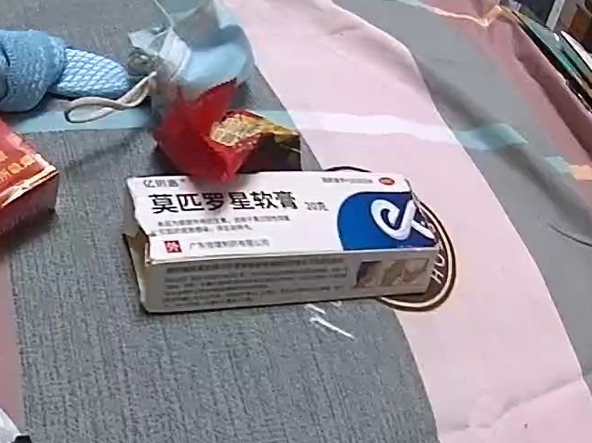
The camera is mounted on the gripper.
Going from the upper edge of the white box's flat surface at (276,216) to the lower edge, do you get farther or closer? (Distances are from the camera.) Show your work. Normal (right, down, forward): x=0.38, y=-0.65, z=-0.66
Result: Closer.
